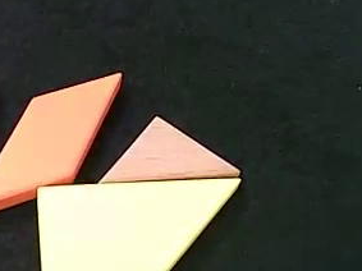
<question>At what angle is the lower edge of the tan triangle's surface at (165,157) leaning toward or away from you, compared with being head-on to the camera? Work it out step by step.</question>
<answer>Normal (right, down, forward): [0.19, -0.46, -0.87]
Result: toward me by 26°</answer>
